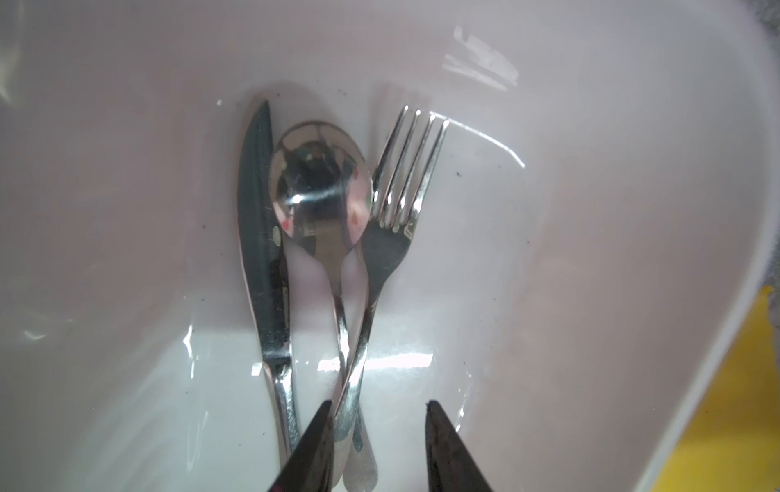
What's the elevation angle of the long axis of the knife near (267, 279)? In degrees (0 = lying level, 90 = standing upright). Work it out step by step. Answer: Ends: upper (244, 99); lower (290, 463)
Axis, lower to upper (right, down, forward): [0.01, -0.96, -0.28]
Up: [0.19, 0.24, -0.95]
Result: 2 degrees.
